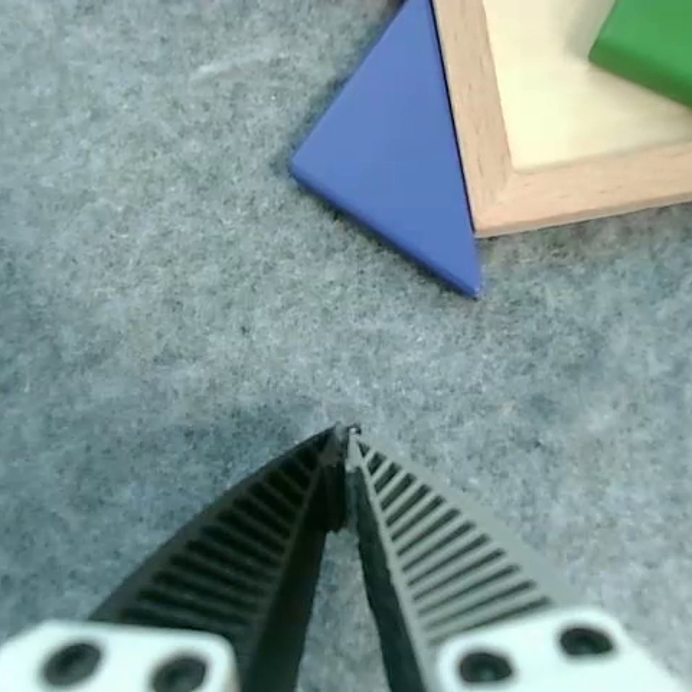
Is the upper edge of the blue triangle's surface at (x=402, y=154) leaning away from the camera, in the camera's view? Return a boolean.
True
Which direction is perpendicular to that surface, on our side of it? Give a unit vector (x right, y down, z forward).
x=-0.12, y=-0.09, z=-0.99
